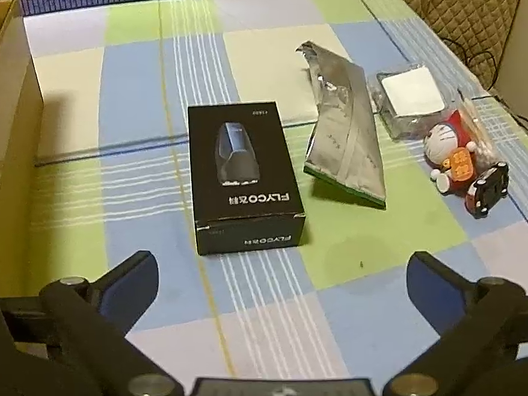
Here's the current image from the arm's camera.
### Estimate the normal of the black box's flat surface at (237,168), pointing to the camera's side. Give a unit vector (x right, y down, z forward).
x=0.07, y=-0.62, z=-0.78

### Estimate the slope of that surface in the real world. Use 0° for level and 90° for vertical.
2°

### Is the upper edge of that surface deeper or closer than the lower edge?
Deeper

